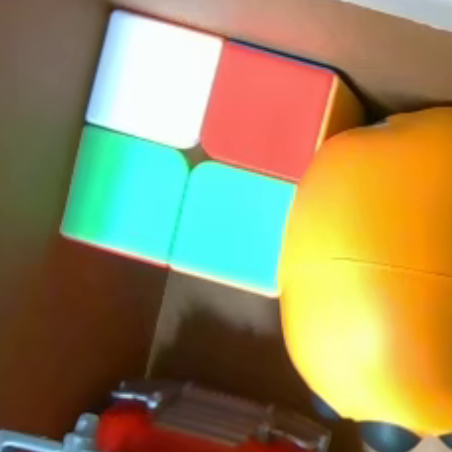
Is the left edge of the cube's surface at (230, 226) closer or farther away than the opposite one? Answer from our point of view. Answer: farther away
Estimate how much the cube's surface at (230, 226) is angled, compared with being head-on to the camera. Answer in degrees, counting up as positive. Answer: 5
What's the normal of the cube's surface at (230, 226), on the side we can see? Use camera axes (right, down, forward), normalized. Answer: [-0.44, -0.08, -0.89]
